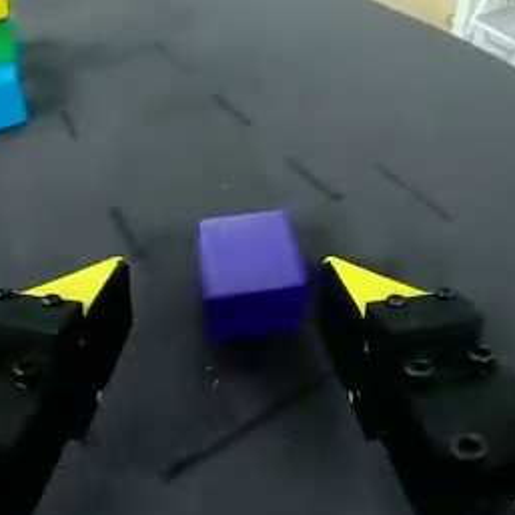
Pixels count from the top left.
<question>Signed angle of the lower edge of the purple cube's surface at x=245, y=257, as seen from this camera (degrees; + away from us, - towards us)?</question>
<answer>-35</answer>
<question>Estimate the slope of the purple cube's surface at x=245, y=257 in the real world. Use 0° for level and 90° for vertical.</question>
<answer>1 degree</answer>
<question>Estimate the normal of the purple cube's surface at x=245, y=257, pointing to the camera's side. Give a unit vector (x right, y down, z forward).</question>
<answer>x=0.03, y=-0.58, z=-0.82</answer>
